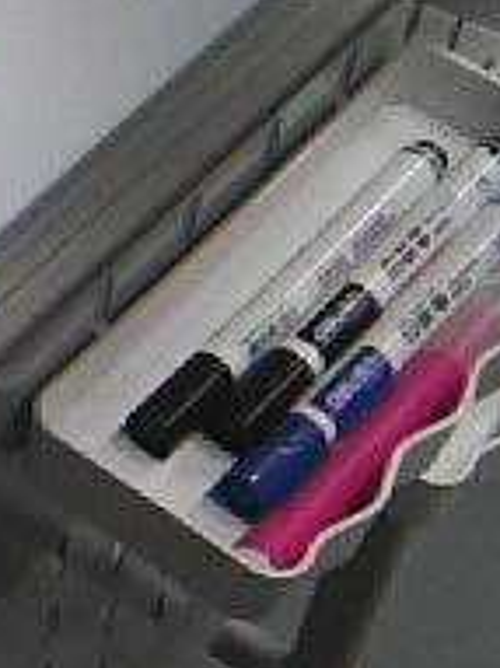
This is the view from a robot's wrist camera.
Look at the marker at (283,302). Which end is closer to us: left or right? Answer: Left.
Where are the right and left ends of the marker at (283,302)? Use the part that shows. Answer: (439,147) and (139,446)
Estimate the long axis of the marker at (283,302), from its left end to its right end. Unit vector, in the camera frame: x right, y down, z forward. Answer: x=0.54, y=-0.58, z=0.62
